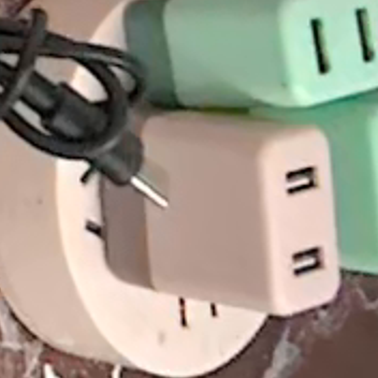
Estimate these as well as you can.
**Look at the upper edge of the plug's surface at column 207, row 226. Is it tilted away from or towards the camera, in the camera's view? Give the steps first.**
Normal (right, down, forward): x=-0.57, y=0.19, z=-0.80
Result: towards the camera

